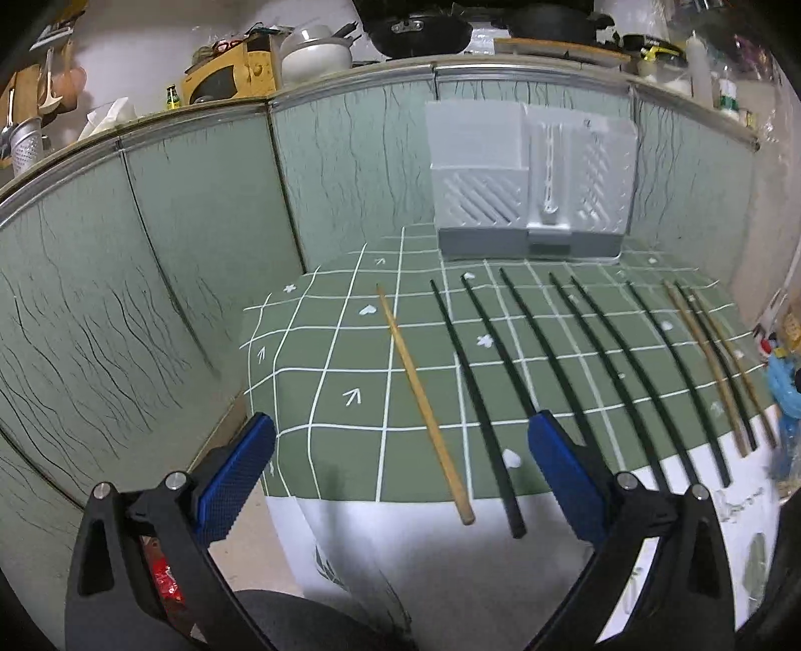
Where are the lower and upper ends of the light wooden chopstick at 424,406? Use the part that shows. 471,524 and 378,286
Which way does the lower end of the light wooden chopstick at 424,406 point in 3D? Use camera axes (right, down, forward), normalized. x=0.24, y=0.59, z=-0.77
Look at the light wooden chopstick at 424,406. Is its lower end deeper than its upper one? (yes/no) No
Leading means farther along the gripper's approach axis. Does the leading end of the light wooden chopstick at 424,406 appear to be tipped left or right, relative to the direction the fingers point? Left
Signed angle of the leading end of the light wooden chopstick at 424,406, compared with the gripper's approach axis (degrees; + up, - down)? 23
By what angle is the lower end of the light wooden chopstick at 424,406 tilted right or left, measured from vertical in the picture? Right by 21°
